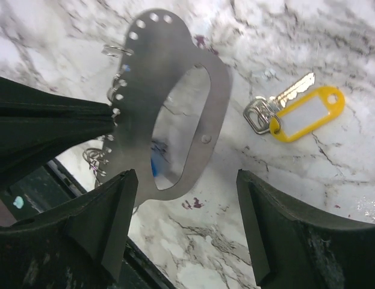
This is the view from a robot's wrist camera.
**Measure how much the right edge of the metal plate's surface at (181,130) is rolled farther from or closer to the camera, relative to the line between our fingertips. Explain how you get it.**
Normal (right, down, forward): (-0.50, 0.14, -0.86)
Line between the fingertips: (1.00, -0.02, -0.04)
Result: 28° closer.

